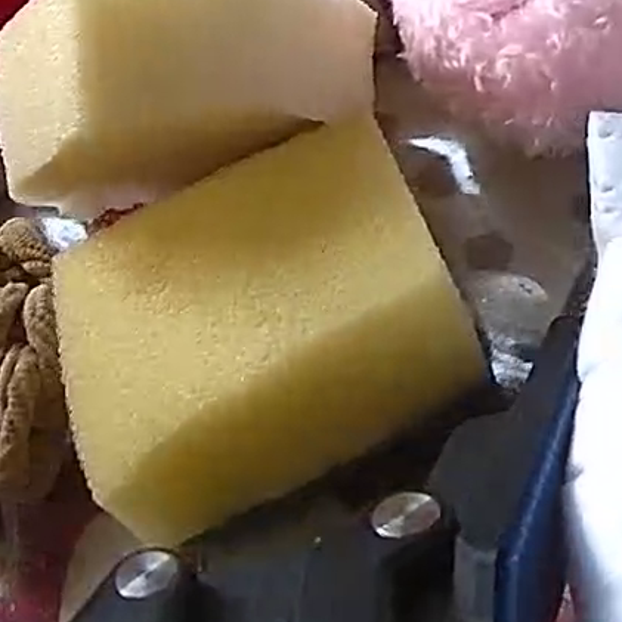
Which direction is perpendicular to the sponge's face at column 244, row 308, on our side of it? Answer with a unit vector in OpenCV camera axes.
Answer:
[-0.36, -0.50, -0.78]
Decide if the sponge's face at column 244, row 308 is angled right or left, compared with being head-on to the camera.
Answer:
Left.
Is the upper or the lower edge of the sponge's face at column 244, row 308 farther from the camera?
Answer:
The upper edge.
